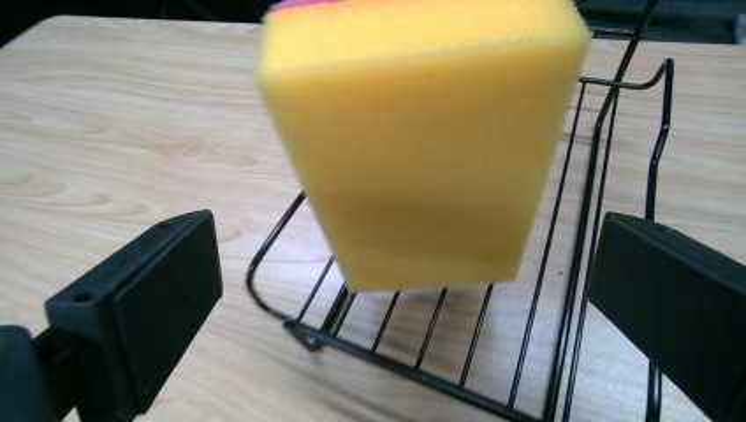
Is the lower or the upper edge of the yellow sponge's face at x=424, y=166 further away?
The lower edge.
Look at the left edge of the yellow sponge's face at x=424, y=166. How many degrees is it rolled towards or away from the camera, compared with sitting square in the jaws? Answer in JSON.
{"direction": "towards", "degrees": 1}
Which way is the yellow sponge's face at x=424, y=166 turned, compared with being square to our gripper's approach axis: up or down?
Down.
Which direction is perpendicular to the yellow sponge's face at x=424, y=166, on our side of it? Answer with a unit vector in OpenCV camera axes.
[0.02, 0.79, -0.61]
